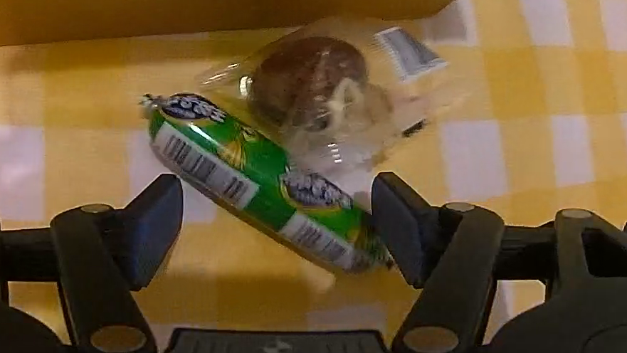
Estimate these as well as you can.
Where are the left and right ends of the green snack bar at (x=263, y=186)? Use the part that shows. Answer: (x=144, y=99) and (x=385, y=267)
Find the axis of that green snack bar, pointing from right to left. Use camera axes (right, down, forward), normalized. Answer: (-0.81, -0.56, -0.17)
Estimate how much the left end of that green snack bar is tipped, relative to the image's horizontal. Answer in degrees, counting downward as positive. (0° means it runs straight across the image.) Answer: -35
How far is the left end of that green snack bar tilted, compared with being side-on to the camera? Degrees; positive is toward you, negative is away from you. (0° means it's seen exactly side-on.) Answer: 7
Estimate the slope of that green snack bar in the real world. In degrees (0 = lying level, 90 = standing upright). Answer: 0 degrees.
